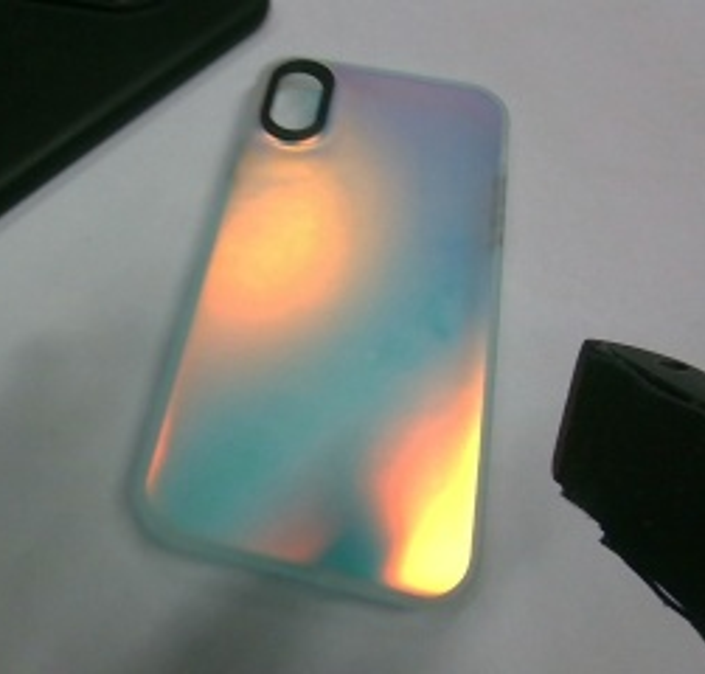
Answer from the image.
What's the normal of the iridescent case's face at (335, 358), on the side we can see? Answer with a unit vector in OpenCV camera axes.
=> (0.22, -0.40, -0.89)
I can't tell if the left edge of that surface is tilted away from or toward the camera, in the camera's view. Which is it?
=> Toward.
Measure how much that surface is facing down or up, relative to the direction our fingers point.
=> Up by 42 degrees.
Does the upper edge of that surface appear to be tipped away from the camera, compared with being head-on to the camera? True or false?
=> True.
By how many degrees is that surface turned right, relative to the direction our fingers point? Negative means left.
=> 0
